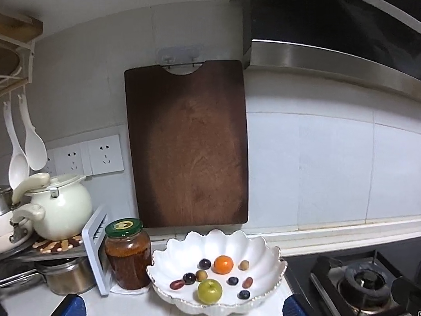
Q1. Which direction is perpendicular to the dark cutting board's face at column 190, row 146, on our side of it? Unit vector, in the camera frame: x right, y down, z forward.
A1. (0.05, 0.12, -0.99)

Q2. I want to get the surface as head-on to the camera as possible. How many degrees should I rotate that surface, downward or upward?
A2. Turn it 4 degrees up.

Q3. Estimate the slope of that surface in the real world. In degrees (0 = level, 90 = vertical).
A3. 89 degrees.

